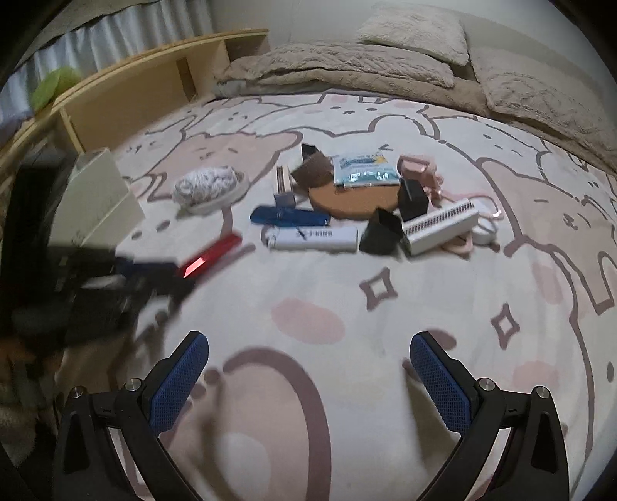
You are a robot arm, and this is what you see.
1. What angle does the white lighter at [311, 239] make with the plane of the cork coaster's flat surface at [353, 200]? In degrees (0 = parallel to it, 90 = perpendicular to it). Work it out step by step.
Ends: right [357, 239]; left [265, 240]
Axis, left to right (right, down, forward): (0.97, 0.00, -0.25)
Other normal: (-0.16, -0.68, -0.72)
Result: 2 deg
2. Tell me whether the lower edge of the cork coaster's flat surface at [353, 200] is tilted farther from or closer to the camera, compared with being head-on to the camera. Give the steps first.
Normal (right, down, forward): (-0.16, -0.68, -0.72)
Result: Closer
